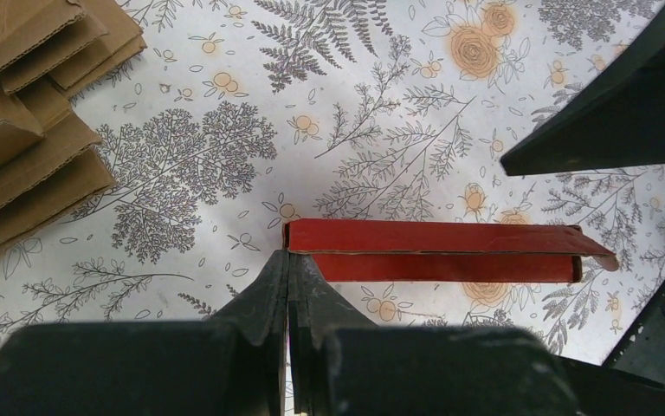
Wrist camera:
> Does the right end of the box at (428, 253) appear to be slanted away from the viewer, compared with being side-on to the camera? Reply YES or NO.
YES
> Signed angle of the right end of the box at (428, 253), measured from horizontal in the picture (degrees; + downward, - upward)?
1
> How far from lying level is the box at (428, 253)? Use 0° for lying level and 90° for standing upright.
8°
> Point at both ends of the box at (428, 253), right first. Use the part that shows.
(617, 256) and (282, 251)
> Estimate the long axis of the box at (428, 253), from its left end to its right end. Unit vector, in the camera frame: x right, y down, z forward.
[0.99, 0.03, 0.14]
